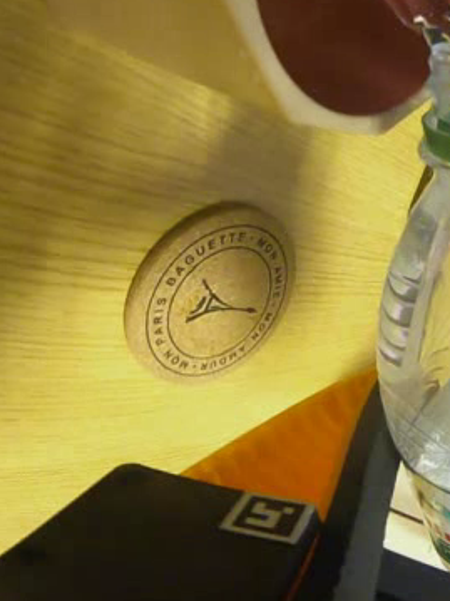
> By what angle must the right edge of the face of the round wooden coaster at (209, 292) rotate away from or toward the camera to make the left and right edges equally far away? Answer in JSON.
{"turn": "toward", "degrees": 43}
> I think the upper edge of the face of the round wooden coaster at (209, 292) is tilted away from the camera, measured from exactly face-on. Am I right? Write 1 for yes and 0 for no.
0
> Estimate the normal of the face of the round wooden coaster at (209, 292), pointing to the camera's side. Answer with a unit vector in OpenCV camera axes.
[0.66, 0.39, -0.65]
